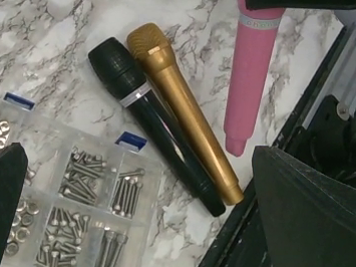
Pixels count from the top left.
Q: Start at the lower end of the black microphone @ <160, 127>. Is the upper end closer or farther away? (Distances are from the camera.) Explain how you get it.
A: Ends: upper <101, 43>; lower <222, 213>
Axis, lower to upper (right, down, forward): (-0.56, -0.79, -0.26)
Result: Closer
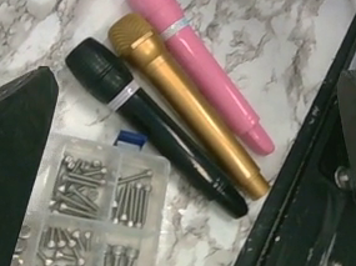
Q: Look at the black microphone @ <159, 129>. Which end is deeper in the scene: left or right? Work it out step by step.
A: Ends: right <246, 213>; left <76, 47>
Axis, left to right (right, down, forward): (0.71, 0.68, 0.21)
Result: The right end
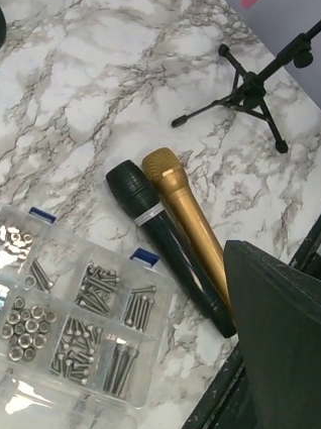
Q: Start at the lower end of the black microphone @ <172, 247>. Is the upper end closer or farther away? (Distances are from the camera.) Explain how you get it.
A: Ends: upper <117, 166>; lower <232, 334>
Axis, lower to upper (right, down, forward): (-0.56, -0.82, -0.12)
Result: Closer
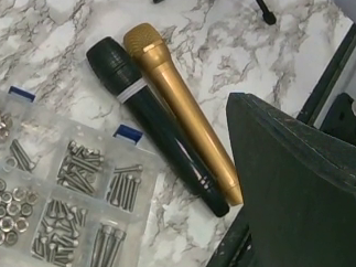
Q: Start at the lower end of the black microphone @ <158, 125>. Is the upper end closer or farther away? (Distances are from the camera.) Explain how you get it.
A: Ends: upper <97, 42>; lower <225, 213>
Axis, lower to upper (right, down, forward): (-0.59, -0.79, -0.18)
Result: Closer
